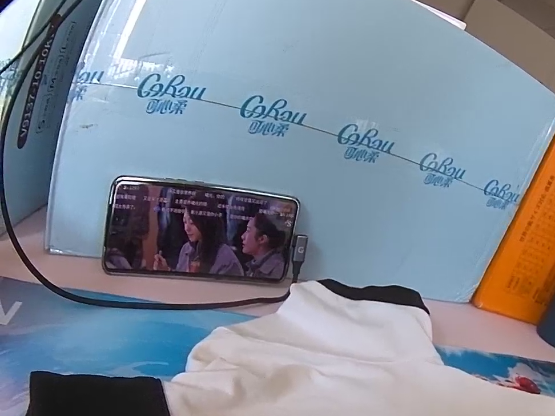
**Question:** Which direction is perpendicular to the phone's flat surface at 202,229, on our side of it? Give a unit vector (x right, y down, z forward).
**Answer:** [0.25, 0.07, -0.96]

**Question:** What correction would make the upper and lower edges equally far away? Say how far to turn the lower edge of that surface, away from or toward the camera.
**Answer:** turn it toward the camera by 6 deg

